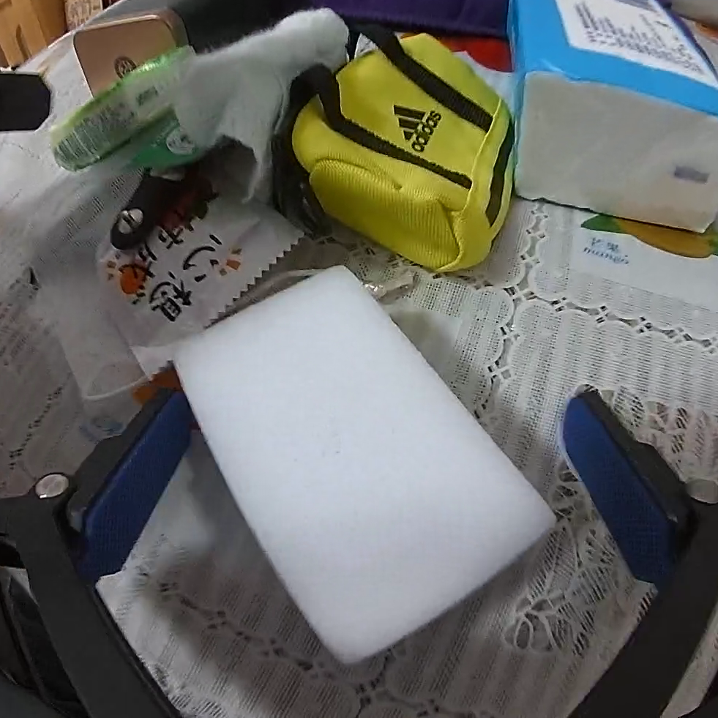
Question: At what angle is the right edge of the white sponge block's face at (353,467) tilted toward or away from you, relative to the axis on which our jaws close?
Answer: toward me by 3 deg

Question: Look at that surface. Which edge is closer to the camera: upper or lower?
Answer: the lower edge

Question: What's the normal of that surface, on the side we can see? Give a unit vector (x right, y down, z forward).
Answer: [-0.09, -0.40, -0.91]

